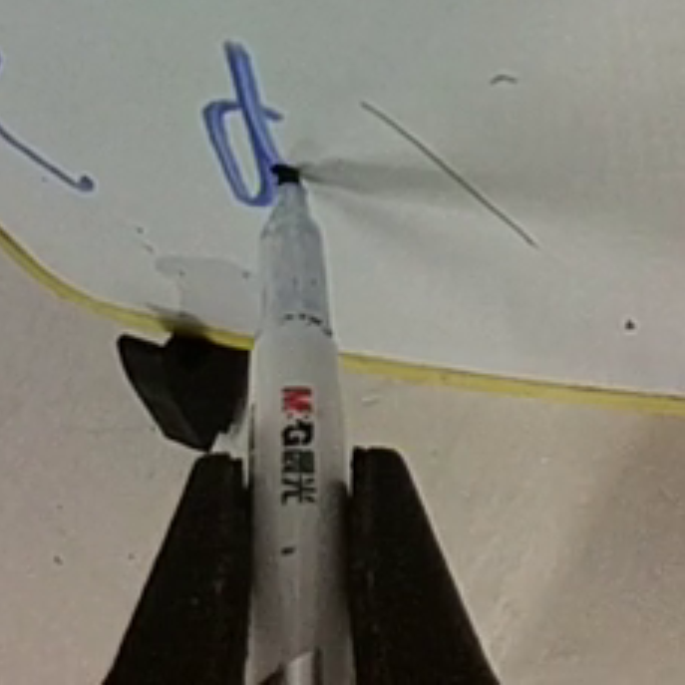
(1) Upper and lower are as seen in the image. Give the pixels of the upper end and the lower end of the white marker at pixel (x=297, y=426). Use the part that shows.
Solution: (x=289, y=168) and (x=305, y=684)
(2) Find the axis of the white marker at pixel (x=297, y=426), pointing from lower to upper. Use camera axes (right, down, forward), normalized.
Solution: x=-0.06, y=-0.70, z=0.72
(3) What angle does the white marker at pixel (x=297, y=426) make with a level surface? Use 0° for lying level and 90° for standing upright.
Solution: 30°
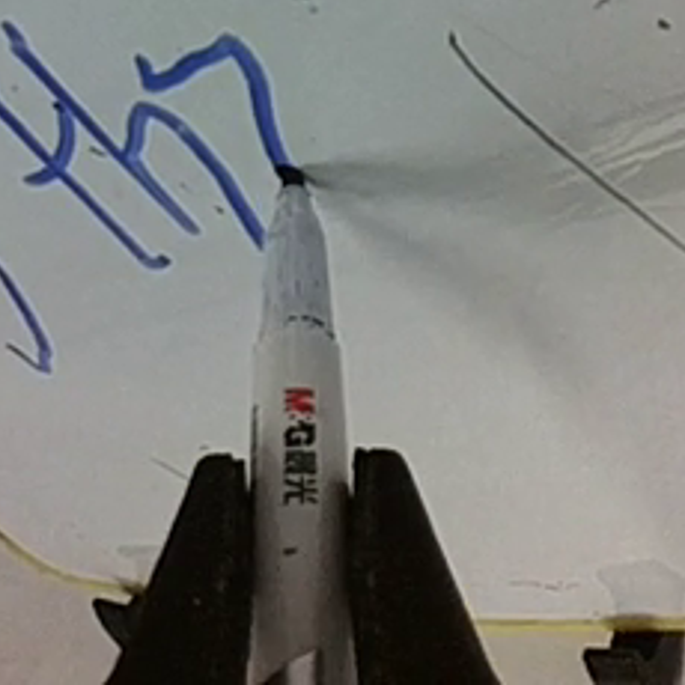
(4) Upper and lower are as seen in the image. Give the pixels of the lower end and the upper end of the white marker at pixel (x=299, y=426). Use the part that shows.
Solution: (x=304, y=684) and (x=295, y=168)
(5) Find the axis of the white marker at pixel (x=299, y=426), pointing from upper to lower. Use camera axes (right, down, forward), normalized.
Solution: x=0.05, y=0.60, z=-0.80
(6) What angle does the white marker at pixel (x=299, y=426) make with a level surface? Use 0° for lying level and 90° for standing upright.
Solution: 24°
